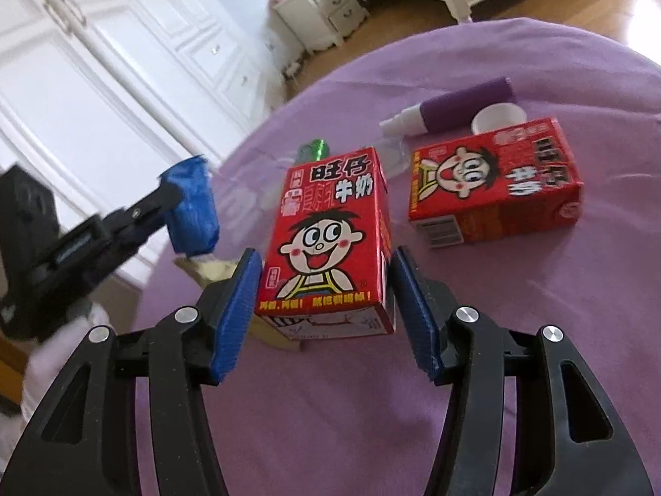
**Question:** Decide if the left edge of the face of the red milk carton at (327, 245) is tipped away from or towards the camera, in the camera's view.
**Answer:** away from the camera

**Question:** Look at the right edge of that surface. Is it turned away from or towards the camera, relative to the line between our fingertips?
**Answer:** towards the camera

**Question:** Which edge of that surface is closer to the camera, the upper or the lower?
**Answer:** the lower edge

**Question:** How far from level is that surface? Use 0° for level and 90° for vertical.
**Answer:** 14 deg

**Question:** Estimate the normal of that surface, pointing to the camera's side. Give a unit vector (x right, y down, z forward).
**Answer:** x=-0.32, y=-0.53, z=-0.79

